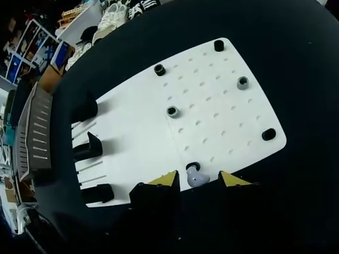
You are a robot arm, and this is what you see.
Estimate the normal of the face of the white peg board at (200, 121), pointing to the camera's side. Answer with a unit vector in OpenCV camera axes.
(-0.35, -0.18, -0.92)
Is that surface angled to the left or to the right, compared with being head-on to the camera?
Left.
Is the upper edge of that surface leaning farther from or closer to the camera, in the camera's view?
Farther.
